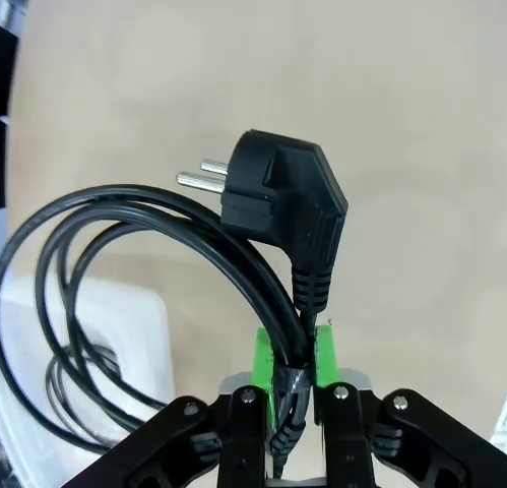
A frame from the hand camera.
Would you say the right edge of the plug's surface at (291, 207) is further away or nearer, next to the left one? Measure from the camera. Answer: nearer
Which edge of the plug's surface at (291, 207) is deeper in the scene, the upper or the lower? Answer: lower
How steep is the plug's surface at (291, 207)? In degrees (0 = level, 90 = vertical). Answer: 12°
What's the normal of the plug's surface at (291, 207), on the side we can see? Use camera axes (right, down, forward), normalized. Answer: (-0.29, 0.37, -0.88)
